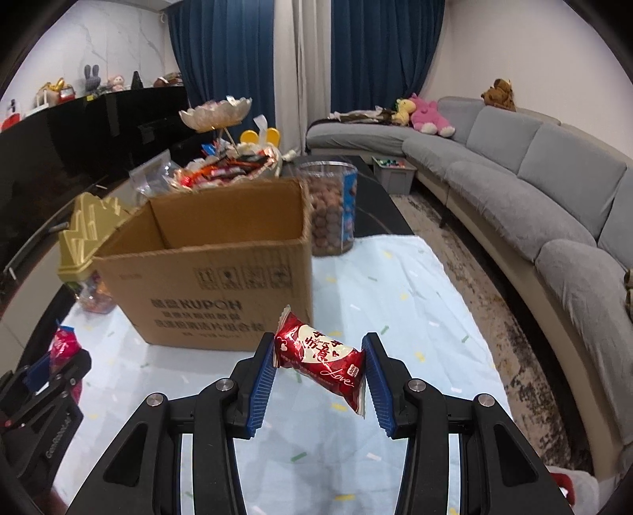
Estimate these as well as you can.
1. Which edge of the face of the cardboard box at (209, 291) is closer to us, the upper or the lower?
Upper
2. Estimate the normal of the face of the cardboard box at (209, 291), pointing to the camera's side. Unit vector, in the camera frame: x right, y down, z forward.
x=0.02, y=0.61, z=-0.79
